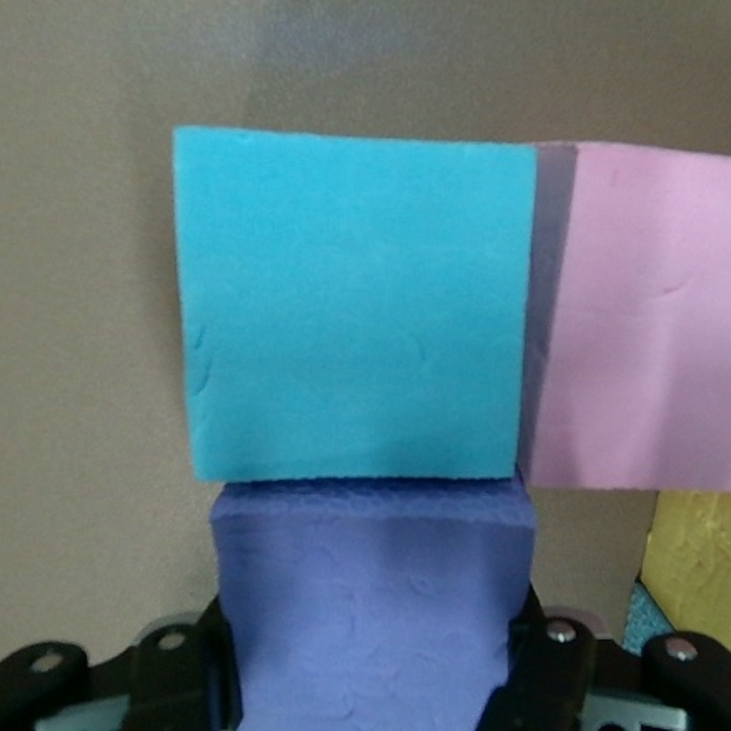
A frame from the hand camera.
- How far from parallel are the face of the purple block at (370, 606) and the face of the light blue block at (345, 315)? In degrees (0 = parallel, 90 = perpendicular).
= 5°.
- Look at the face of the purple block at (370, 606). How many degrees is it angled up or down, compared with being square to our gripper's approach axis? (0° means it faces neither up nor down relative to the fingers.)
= Down by 7°.
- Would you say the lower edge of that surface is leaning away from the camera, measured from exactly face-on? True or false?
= True.
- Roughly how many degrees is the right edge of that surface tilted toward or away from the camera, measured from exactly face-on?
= Toward by 3°.
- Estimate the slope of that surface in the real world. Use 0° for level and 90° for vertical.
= 4°.
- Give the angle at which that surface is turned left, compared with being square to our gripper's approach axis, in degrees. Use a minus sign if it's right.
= -1
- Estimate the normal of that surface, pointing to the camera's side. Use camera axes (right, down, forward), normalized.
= (-0.06, 0.28, -0.96)
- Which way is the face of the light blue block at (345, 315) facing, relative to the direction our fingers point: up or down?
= Down.
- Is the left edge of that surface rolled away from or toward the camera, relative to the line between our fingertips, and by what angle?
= Toward by 6°.
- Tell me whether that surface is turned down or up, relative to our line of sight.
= Down.
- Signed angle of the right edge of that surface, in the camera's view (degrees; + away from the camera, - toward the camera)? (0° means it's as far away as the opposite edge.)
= 0
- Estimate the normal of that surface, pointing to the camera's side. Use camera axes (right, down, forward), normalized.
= (0.02, 0.31, -0.95)
